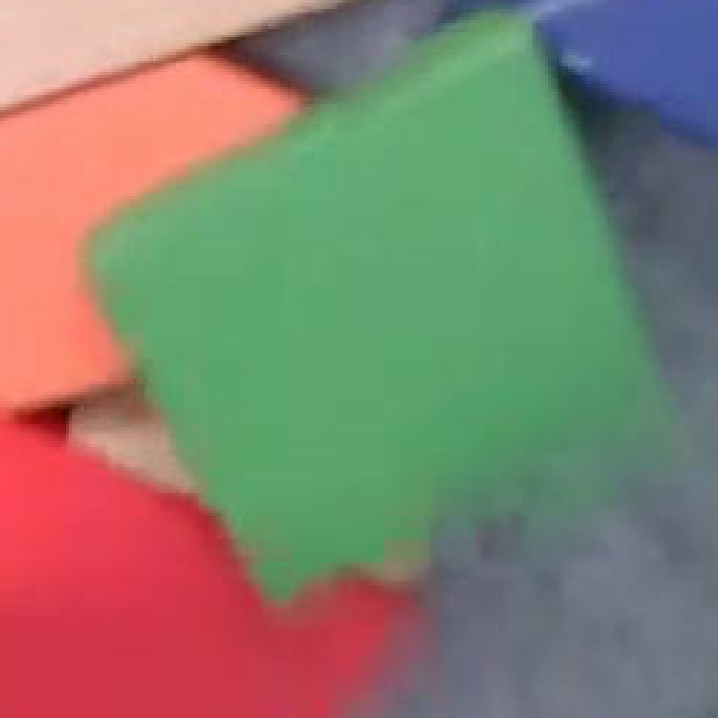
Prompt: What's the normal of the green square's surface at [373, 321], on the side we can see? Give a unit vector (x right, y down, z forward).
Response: x=0.22, y=0.35, z=-0.91

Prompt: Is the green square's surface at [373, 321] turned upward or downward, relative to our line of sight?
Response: Downward

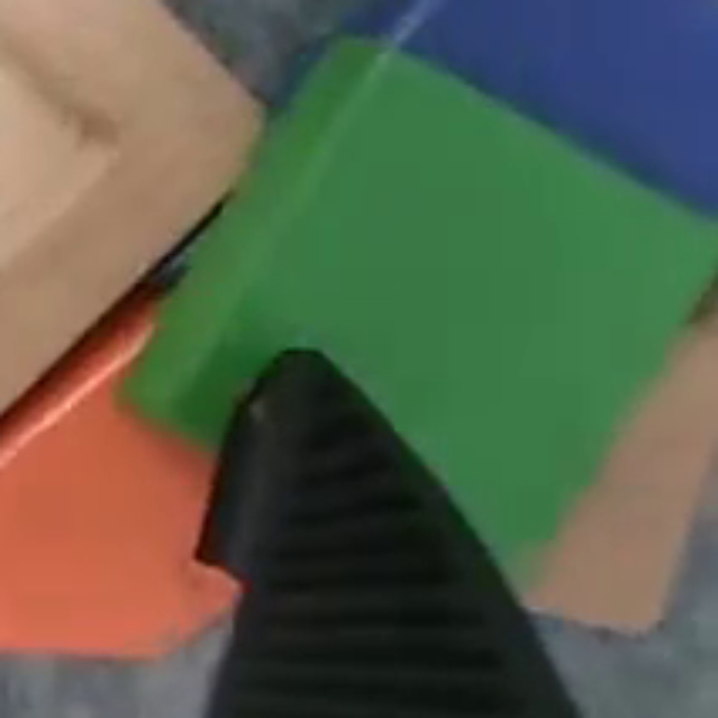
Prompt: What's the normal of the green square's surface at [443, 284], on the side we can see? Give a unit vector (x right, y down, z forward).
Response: x=0.43, y=0.29, z=-0.85

